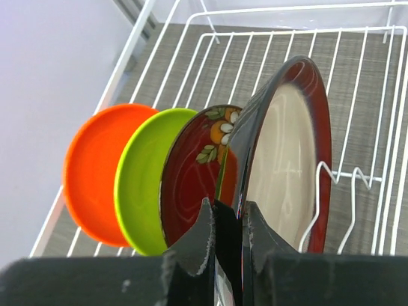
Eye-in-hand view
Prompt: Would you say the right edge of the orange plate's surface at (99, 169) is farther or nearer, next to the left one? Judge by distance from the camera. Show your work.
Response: Normal (right, down, forward): (0.67, -0.01, -0.74)
Result: farther

